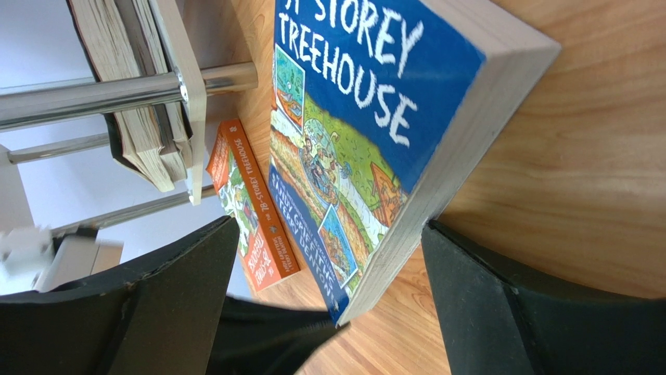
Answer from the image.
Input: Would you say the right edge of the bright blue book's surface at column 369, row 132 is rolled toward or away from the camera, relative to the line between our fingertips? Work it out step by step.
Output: Normal (right, down, forward): x=-0.85, y=0.31, z=-0.43
Line between the fingertips: x=1.00, y=-0.01, z=0.00
Result: toward the camera
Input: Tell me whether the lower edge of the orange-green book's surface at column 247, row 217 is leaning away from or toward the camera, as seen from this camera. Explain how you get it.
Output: Normal (right, down, forward): x=-0.82, y=0.26, z=-0.51
Result: away from the camera
